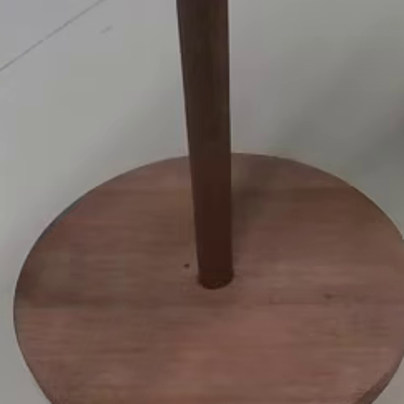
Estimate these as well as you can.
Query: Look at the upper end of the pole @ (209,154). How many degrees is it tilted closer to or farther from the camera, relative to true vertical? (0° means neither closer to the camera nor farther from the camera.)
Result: 1° closer
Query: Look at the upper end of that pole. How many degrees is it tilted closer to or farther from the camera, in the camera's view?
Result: 38° closer
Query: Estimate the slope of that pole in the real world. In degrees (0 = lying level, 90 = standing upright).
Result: 86°
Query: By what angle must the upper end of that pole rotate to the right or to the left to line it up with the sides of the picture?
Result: turn it 3° right
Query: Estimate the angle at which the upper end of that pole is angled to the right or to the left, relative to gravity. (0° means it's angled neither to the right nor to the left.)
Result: 4° right
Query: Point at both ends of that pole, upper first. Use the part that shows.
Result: (202,0) and (216,288)
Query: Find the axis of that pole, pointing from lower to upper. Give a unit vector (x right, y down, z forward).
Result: (-0.04, -0.76, -0.64)
